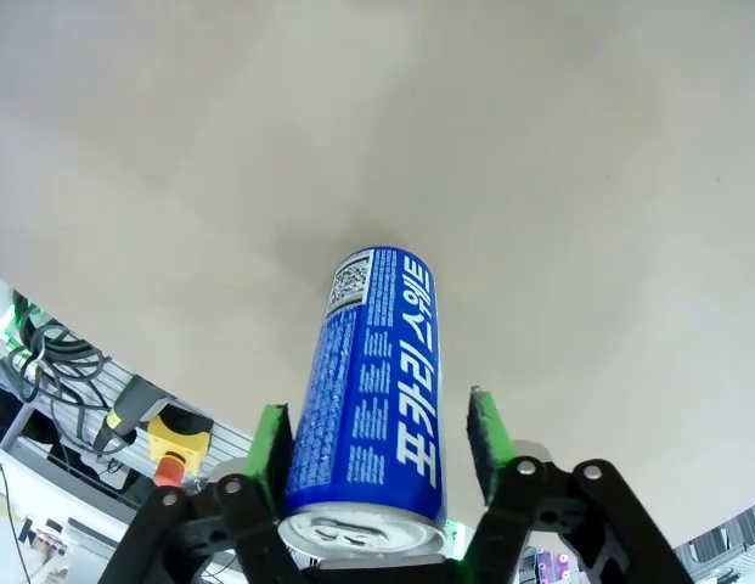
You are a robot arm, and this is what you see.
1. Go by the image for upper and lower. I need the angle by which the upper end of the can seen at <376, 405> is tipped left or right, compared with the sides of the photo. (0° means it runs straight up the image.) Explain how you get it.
Ends: upper <387, 246>; lower <365, 564>
Result: 4 degrees right
